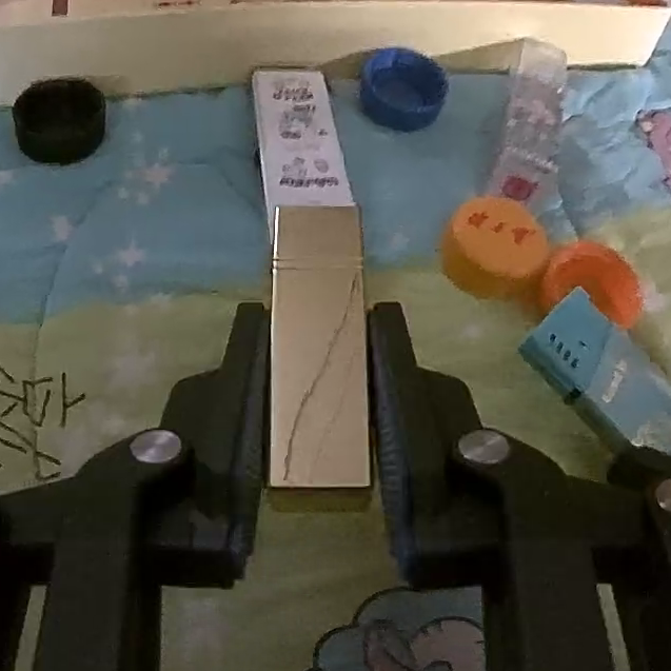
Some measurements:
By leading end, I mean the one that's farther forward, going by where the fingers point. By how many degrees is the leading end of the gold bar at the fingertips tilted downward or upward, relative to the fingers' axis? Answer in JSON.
{"direction": "up", "degrees": 34}
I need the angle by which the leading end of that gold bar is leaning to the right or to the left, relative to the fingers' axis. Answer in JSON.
{"direction": "none", "degrees": 0}
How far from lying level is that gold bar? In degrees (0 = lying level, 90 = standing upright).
6 degrees
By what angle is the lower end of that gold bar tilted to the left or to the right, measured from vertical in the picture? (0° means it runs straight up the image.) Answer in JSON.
{"direction": "none", "degrees": 0}
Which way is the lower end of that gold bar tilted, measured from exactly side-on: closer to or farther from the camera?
closer
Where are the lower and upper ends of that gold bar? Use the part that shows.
(321, 489) and (319, 206)
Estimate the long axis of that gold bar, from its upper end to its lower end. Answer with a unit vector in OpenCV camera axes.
x=0.02, y=0.91, z=-0.41
